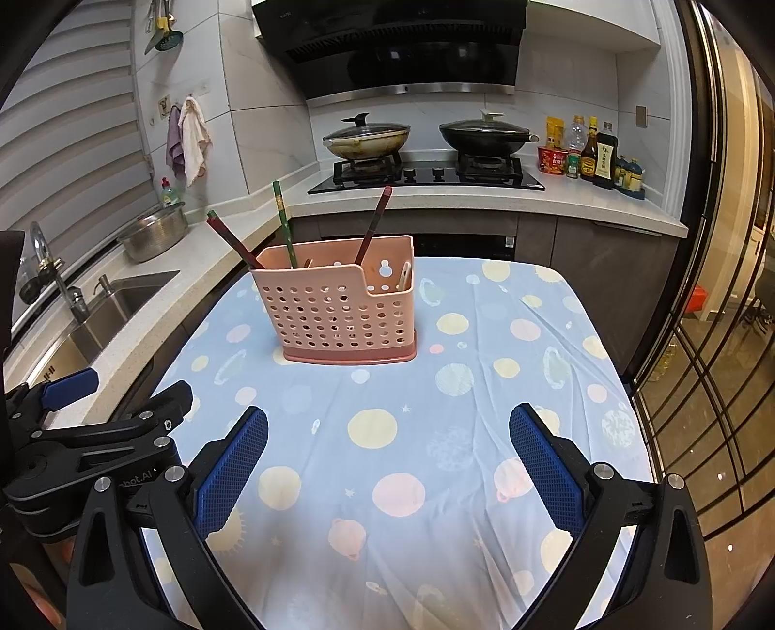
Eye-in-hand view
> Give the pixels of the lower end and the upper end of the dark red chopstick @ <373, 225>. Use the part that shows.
<357, 264> and <390, 186>
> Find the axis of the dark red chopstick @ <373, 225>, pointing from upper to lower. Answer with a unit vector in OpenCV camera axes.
[-0.38, 0.75, 0.54]
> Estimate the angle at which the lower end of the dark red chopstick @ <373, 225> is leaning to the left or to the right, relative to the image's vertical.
To the left by 23°
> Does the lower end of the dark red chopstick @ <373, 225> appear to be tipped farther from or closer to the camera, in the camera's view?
Farther from the camera
